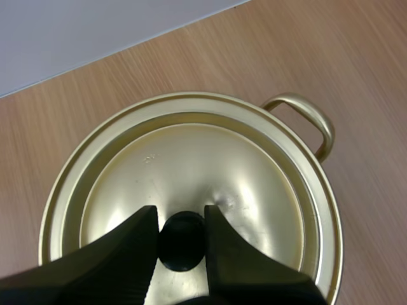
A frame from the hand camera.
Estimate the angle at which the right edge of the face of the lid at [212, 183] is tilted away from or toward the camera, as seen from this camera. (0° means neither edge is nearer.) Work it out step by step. Normal (right, down, forward): (-0.09, -0.14, -0.99)
Result: 3 degrees toward the camera.
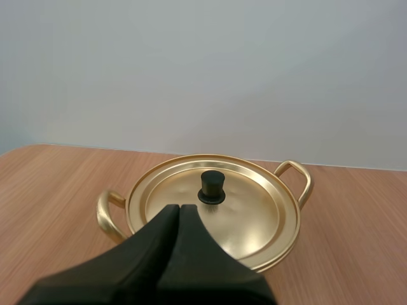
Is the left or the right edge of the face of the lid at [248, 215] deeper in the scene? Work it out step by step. Normal (right, down, forward): (0.17, -0.87, -0.47)
Result: The right edge.
